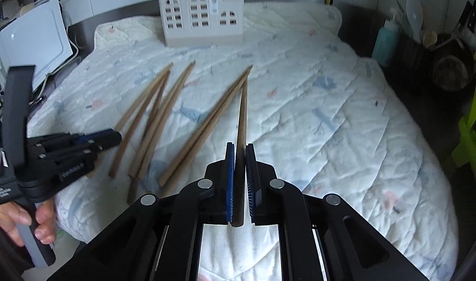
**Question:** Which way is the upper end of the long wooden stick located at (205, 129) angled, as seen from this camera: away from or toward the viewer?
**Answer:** away

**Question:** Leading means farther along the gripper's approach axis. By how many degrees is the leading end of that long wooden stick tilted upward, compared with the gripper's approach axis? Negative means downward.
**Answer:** 27

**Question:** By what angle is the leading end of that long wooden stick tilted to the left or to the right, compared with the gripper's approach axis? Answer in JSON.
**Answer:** {"direction": "right", "degrees": 27}

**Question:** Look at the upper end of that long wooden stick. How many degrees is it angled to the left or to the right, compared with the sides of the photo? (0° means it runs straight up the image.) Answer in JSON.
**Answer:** {"direction": "right", "degrees": 36}

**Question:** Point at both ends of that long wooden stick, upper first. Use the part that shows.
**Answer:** (252, 66) and (159, 192)

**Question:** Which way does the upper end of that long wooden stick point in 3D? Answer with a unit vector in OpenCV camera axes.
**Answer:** x=0.41, y=-0.73, z=0.54

